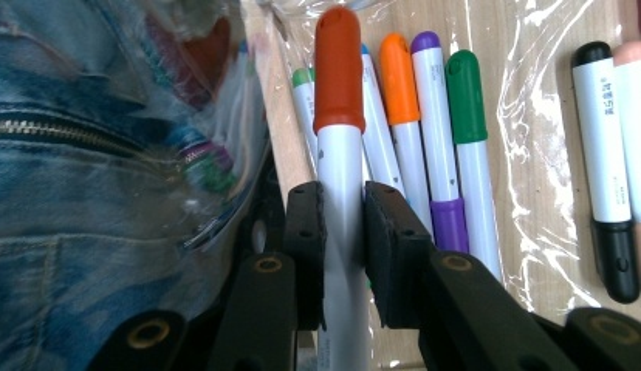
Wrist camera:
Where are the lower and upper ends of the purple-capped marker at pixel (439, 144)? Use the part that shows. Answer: (453, 253) and (424, 32)
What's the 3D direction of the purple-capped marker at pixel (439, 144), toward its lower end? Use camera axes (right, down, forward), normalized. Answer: x=0.16, y=0.98, z=0.10
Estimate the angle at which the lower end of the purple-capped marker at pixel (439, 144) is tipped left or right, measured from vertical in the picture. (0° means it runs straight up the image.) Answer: Right by 8°
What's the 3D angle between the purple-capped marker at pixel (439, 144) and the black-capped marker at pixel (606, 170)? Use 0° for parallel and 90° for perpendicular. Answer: 4°
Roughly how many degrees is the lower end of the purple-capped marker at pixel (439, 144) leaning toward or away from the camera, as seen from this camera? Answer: Away from the camera by 2°
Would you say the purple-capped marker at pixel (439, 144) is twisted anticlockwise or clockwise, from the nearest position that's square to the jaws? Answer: Anticlockwise
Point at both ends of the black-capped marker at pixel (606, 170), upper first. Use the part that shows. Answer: (591, 42) and (623, 302)
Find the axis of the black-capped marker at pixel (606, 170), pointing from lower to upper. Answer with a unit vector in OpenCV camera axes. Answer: x=-0.22, y=-0.97, z=-0.13
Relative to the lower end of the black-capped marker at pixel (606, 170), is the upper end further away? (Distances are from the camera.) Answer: No
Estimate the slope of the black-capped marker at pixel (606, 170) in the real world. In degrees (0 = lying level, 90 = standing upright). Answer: 1°
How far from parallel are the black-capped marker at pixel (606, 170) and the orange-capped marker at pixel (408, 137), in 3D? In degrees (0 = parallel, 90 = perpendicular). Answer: 1°
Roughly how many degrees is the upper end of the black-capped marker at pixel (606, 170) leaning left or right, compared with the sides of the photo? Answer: Left by 7°
